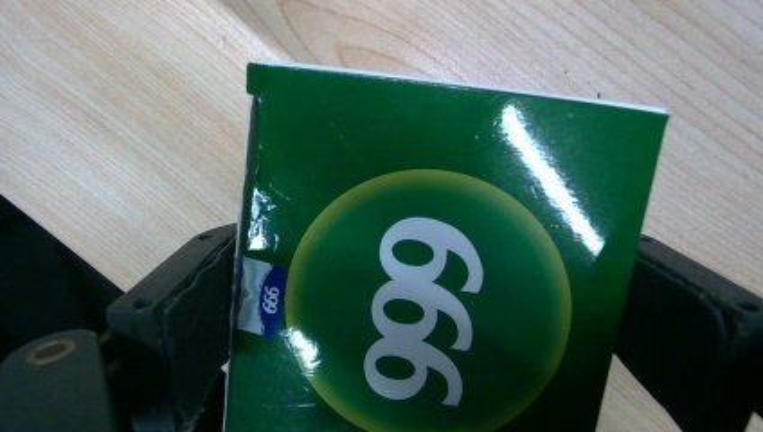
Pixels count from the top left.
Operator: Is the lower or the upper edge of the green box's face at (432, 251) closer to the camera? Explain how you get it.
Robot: Normal (right, down, forward): x=-0.09, y=0.12, z=-0.99
Result: Upper.
